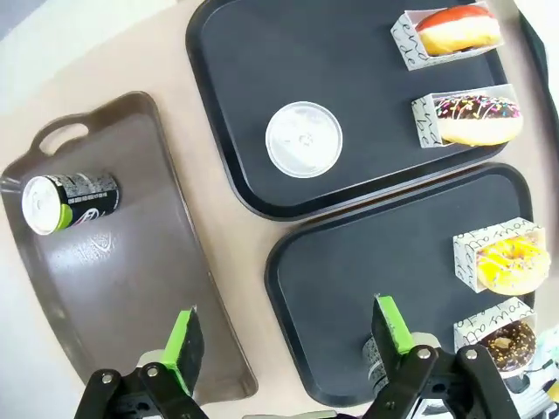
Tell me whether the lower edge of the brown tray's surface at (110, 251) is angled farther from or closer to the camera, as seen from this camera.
farther
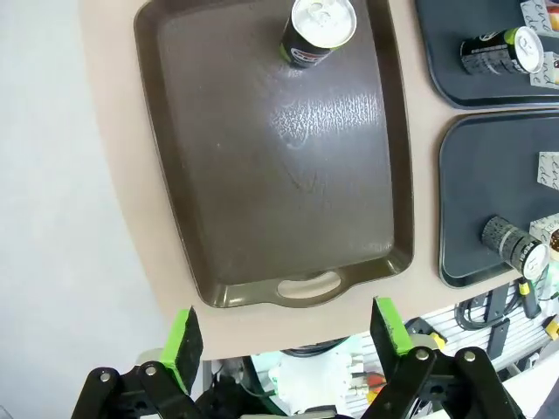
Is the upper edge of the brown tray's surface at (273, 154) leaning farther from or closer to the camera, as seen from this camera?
closer
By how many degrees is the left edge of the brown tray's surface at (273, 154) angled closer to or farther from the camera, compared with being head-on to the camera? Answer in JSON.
{"direction": "closer", "degrees": 2}
